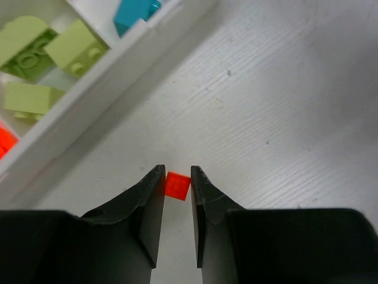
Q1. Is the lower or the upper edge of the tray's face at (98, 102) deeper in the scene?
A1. lower

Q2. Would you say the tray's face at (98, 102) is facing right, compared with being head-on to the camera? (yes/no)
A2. yes

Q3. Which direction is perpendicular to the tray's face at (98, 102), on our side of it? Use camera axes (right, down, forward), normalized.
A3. [0.68, 0.73, 0.08]

